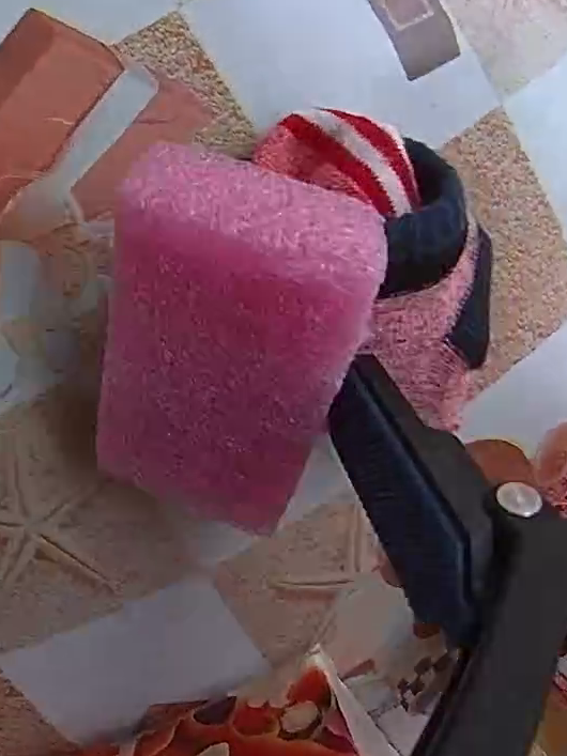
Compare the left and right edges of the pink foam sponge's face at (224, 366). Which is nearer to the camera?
The right edge
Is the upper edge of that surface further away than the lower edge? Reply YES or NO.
NO
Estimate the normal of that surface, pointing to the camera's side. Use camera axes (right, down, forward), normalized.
(-0.20, 0.62, -0.76)
